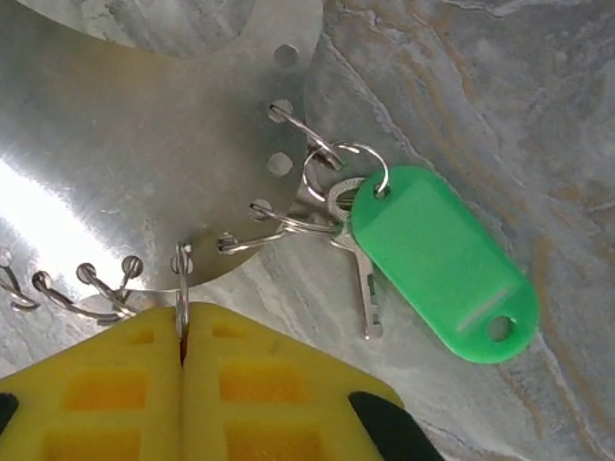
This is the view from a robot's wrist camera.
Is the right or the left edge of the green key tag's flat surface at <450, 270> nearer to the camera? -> The left edge
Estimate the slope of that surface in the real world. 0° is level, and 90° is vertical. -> 3°
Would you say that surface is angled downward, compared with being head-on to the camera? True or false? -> True
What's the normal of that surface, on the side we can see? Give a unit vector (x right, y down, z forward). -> x=0.15, y=0.19, z=-0.97
